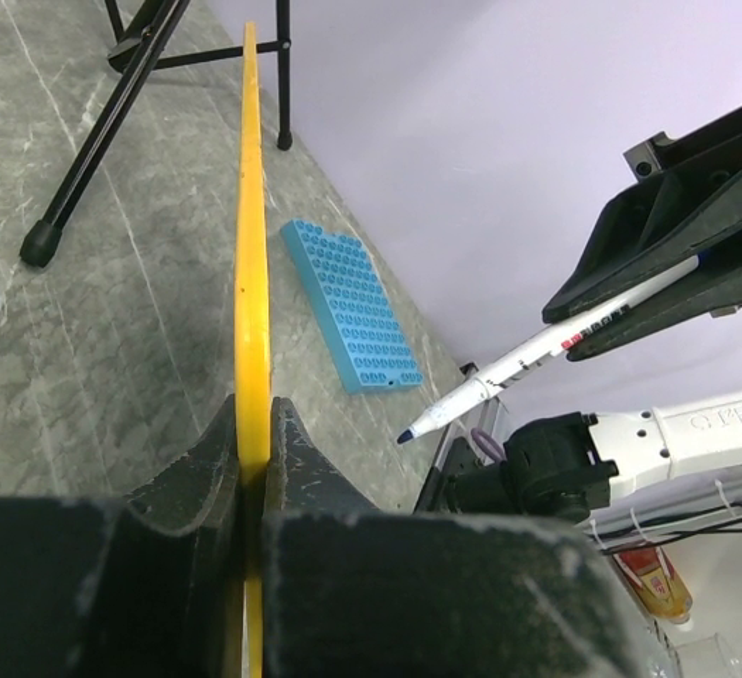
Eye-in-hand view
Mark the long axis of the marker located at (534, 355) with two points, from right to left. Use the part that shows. (702, 253) and (395, 439)
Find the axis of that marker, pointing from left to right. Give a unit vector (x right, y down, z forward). (0.85, -0.50, 0.20)
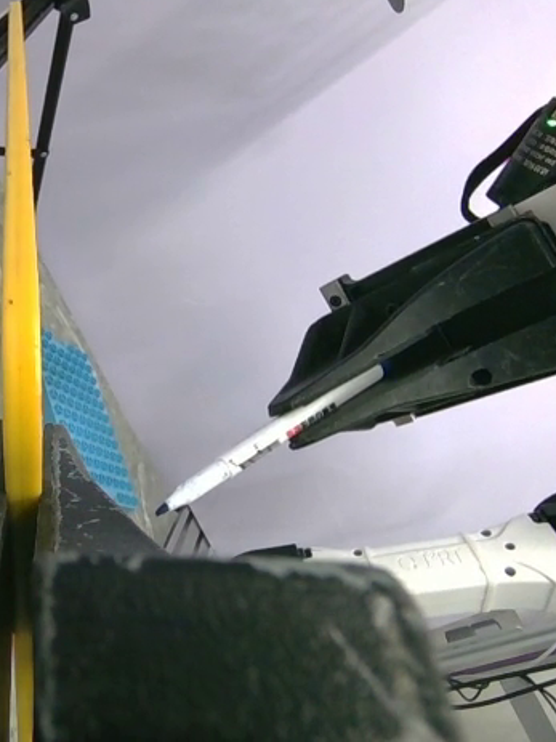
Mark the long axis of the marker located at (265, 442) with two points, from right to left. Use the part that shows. (383, 367) and (154, 511)
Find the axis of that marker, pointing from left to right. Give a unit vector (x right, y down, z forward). (0.72, -0.44, 0.54)
